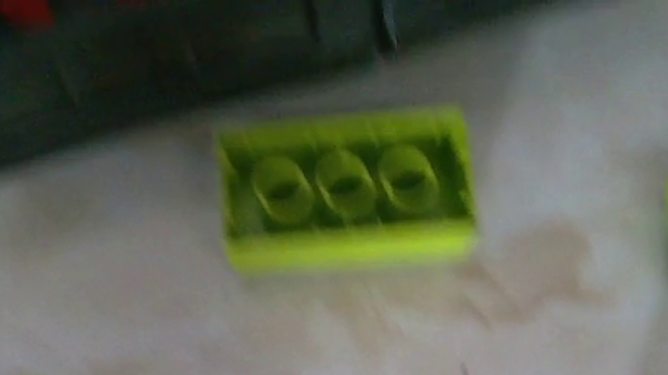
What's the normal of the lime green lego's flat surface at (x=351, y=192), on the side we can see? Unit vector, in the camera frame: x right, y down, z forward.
(0.01, -0.43, -0.90)
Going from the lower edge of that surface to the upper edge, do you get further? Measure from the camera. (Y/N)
Y
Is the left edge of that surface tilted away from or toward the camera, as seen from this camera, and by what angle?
Toward by 2 degrees.
